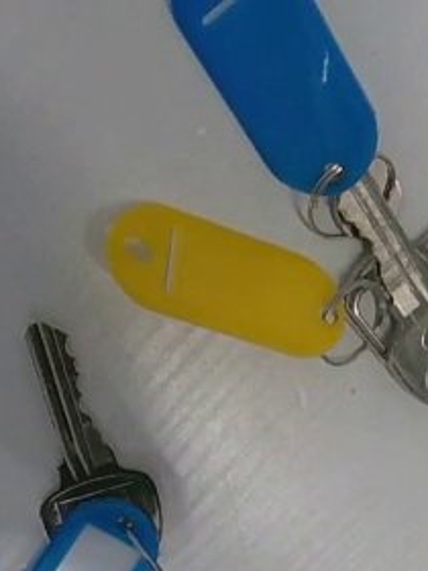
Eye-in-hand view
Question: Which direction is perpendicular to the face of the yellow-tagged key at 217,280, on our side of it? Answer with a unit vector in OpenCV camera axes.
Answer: x=0.40, y=-0.39, z=-0.83

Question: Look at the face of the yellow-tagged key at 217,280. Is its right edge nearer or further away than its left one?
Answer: Further away.

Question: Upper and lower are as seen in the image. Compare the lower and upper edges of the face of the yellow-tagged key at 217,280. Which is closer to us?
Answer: Lower.

